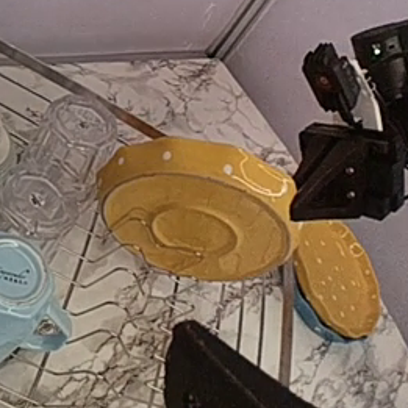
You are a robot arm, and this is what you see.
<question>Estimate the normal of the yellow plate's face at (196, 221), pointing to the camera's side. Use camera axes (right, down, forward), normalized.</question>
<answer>(-0.13, 0.78, -0.62)</answer>
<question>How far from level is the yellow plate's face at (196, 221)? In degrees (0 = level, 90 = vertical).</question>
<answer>83°.</answer>
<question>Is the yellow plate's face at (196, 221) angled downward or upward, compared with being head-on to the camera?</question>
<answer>Downward.</answer>
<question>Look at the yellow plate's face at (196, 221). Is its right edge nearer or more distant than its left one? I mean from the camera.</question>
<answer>Nearer.</answer>
